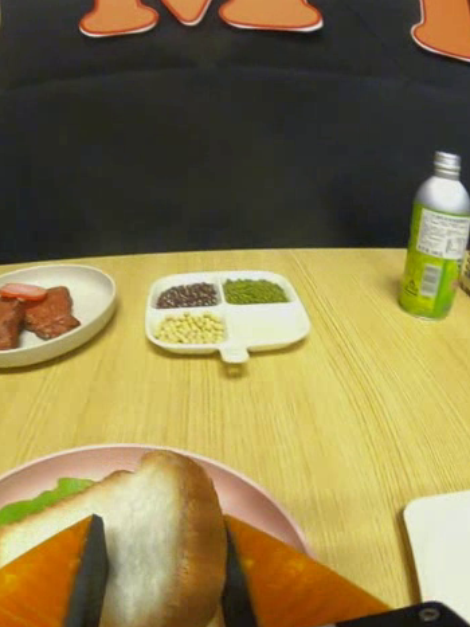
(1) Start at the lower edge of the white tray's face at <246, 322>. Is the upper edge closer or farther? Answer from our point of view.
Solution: farther
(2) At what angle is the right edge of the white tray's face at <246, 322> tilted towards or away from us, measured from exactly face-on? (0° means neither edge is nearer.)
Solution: away from us by 4°
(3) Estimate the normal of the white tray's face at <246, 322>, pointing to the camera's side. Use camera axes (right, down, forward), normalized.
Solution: [0.02, -0.86, -0.51]
